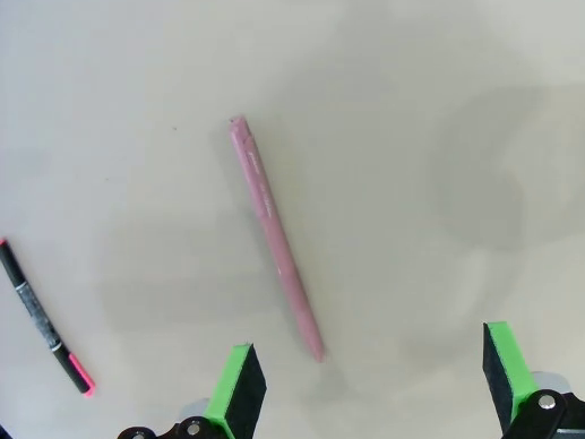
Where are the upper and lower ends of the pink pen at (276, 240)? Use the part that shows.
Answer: (237, 117) and (321, 361)
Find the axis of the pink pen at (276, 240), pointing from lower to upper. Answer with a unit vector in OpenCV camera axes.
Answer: [-0.29, -0.90, -0.33]
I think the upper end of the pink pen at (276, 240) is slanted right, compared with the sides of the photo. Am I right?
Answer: No
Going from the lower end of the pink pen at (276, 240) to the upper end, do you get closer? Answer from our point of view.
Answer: Yes
